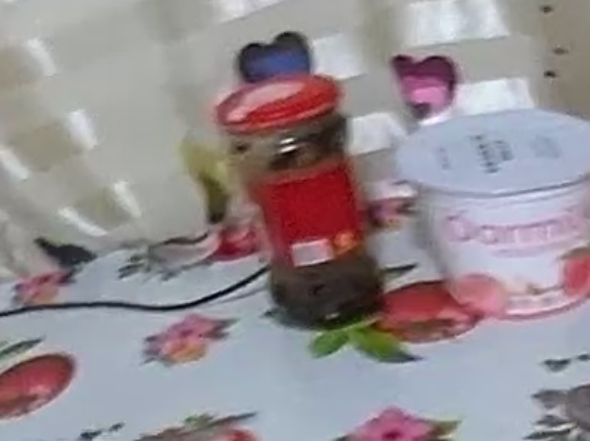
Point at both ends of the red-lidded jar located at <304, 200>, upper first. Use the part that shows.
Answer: <271, 78> and <336, 324>
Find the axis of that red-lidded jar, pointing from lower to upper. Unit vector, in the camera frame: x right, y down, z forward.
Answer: x=-0.23, y=-0.88, z=-0.41
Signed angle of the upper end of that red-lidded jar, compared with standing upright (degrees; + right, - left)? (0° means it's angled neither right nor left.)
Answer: 0
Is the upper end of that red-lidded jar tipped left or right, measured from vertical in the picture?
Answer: left
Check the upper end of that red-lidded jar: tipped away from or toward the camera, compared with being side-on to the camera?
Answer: toward
